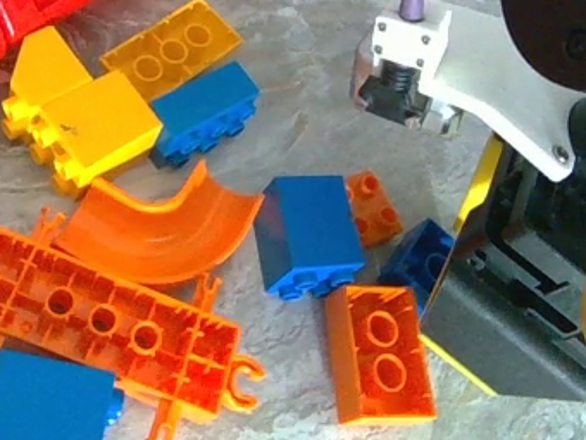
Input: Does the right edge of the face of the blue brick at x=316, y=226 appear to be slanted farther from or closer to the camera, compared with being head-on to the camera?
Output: Farther.
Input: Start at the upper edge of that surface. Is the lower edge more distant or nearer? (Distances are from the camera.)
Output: Nearer.
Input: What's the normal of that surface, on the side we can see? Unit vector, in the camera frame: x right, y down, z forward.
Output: [0.35, -0.35, -0.87]
